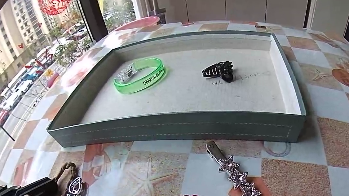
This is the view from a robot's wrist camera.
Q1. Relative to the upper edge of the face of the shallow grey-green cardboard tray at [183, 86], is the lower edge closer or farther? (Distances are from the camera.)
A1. Closer.

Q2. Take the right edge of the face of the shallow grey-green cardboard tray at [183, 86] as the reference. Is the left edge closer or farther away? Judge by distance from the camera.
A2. Farther away.

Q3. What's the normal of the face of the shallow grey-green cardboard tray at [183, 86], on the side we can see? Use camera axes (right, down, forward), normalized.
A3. x=-0.23, y=-0.77, z=-0.59

